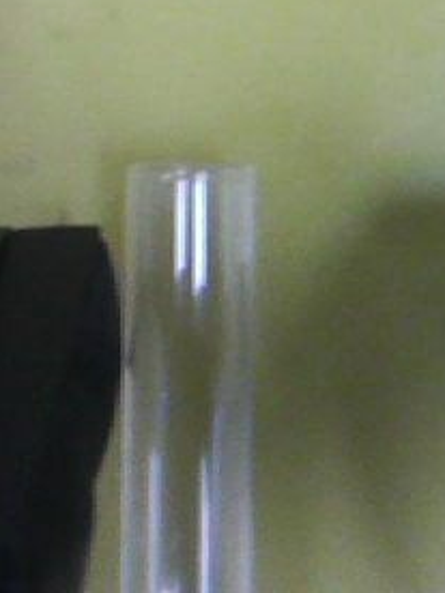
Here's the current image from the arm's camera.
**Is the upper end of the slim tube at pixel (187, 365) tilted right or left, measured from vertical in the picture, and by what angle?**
2 degrees right

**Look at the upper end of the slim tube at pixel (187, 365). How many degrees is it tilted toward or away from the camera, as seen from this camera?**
11 degrees toward

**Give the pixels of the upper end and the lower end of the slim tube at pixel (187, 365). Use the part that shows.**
(195, 164) and (178, 592)

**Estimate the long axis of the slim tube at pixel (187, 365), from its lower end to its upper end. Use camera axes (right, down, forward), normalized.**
[0.03, -0.99, -0.12]

